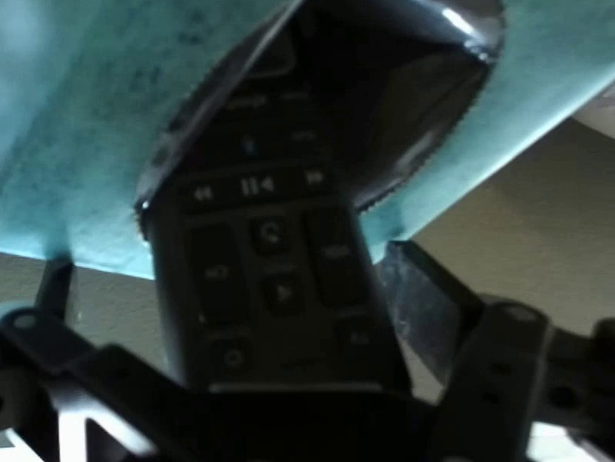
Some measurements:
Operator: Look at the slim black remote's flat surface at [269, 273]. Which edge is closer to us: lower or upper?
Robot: The lower edge.
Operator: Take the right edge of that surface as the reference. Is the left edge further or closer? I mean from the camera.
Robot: Closer.
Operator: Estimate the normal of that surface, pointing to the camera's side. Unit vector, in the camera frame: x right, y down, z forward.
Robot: [0.22, -0.28, -0.94]
